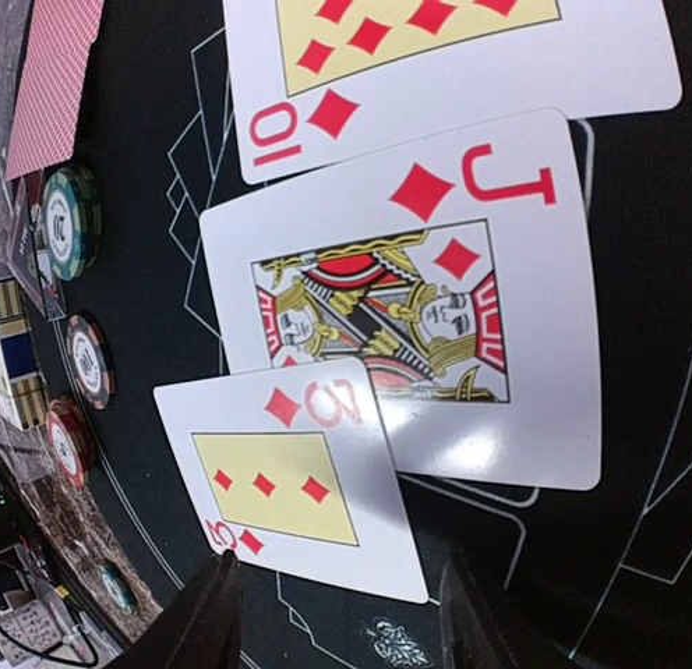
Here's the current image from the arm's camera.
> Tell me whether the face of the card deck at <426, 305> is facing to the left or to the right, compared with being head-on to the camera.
left
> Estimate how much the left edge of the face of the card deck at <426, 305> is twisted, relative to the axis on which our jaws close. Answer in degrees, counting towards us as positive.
-36
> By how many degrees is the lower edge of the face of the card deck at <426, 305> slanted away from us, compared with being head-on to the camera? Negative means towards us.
12
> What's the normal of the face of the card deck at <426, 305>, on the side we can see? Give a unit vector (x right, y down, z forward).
(-0.58, 0.24, -0.78)
